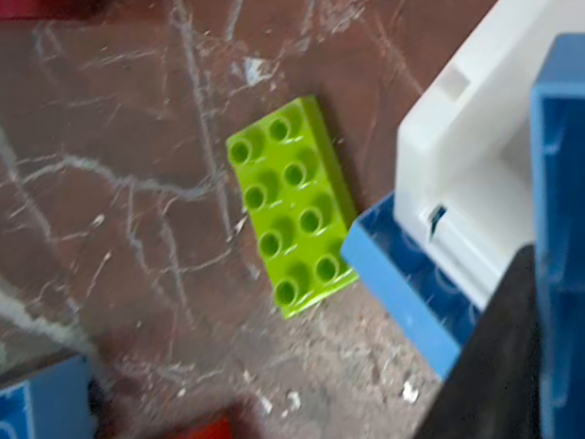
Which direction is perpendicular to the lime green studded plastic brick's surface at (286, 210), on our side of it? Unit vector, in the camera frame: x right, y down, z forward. [-0.55, 0.17, -0.82]
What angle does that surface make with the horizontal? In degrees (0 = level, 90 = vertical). 1 degree
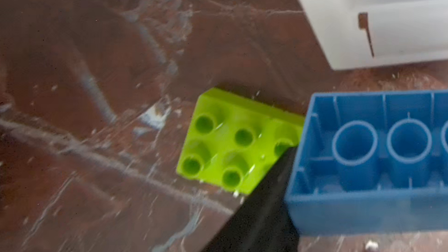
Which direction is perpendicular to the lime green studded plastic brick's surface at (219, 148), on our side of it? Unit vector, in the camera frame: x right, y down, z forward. [-0.43, 0.32, -0.84]
